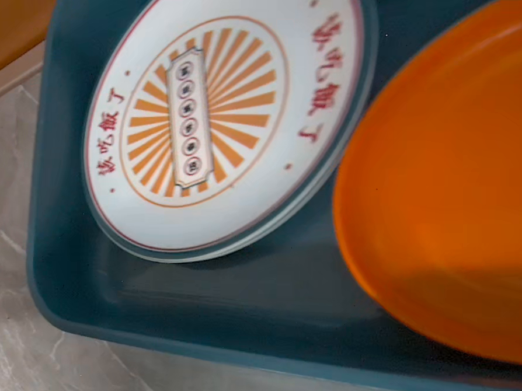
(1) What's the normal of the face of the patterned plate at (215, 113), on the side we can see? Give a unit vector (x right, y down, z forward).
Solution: x=-0.29, y=-0.28, z=-0.91
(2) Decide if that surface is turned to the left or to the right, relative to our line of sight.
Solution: Left.
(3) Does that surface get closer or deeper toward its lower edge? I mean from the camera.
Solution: Closer.
